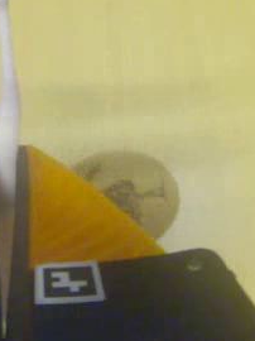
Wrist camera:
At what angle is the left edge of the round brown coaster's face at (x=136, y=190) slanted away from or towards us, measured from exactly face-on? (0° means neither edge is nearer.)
Towards by 5 degrees
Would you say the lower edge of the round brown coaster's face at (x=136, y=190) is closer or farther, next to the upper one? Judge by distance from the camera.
Closer
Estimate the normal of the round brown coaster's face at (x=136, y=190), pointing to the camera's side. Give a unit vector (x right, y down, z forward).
(0.06, -0.23, -0.97)
